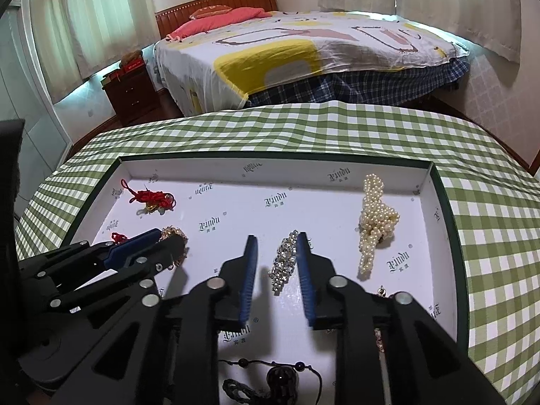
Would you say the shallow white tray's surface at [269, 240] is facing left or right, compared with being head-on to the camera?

Left.

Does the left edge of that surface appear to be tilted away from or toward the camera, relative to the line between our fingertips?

Away.

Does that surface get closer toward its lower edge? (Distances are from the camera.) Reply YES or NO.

YES

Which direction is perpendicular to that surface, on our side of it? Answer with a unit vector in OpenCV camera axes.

x=-0.17, y=-0.59, z=-0.79

